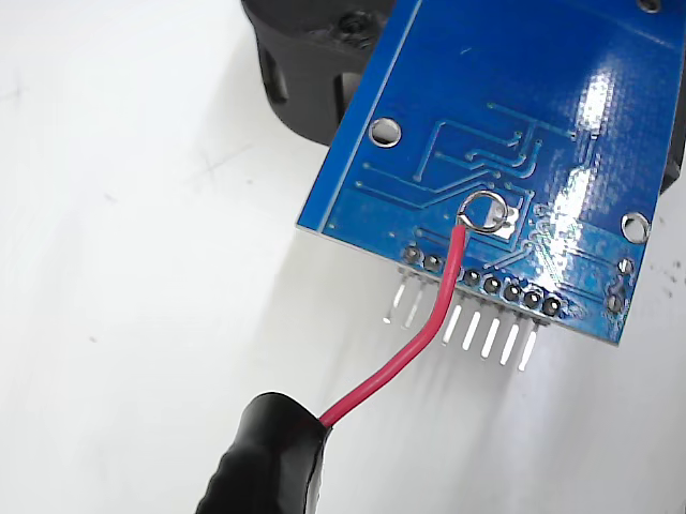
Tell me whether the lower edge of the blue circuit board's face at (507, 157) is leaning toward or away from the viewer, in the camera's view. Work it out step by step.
Normal (right, down, forward): x=-0.01, y=-0.29, z=-0.96
Result: toward
